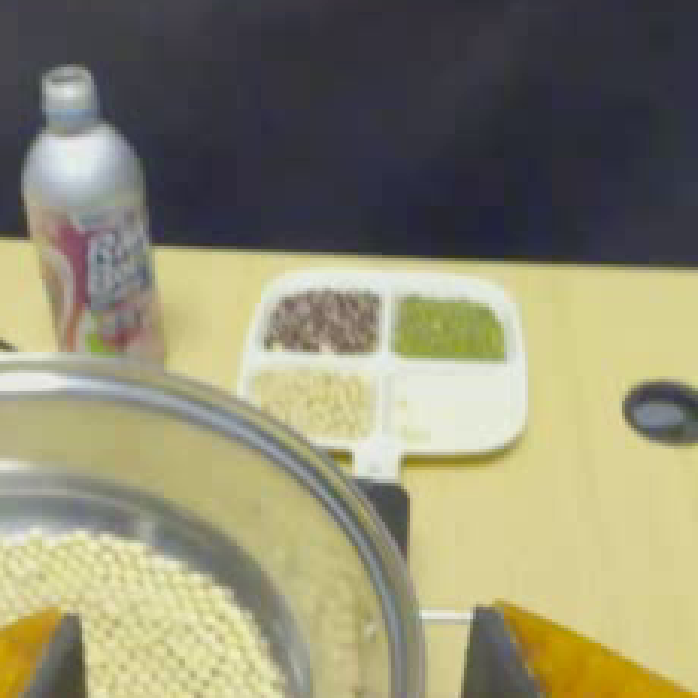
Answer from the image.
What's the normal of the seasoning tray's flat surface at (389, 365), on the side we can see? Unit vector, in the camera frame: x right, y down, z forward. [-0.04, -0.75, -0.66]
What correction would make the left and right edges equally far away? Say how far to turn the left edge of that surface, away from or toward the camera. turn it toward the camera by 1°
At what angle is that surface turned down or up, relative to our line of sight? up by 48°
